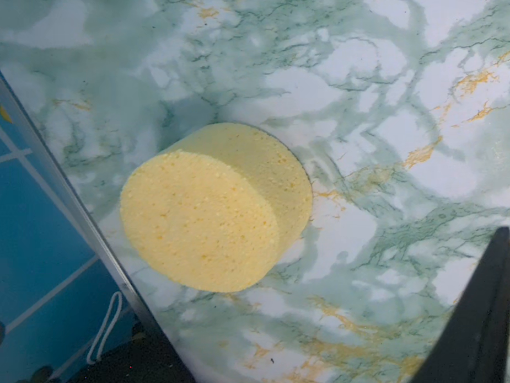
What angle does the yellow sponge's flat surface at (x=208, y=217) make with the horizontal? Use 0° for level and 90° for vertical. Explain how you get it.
Normal (right, down, forward): [-0.54, 0.55, -0.64]
Up: [-0.56, 0.54, -0.63]
Result: 1°
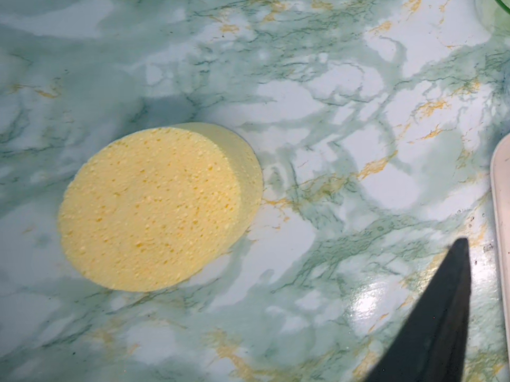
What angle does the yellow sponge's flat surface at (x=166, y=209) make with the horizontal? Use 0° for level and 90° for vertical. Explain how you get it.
Normal (right, down, forward): [-0.36, 0.20, -0.91]
Up: [-0.37, 0.20, -0.91]
Result: 1°
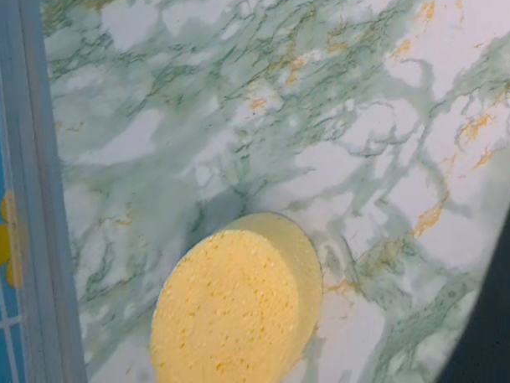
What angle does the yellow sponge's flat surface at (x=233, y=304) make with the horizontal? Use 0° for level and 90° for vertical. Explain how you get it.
Normal (right, down, forward): [-0.46, 0.19, -0.87]
Up: [-0.47, 0.20, -0.86]
Result: 1°
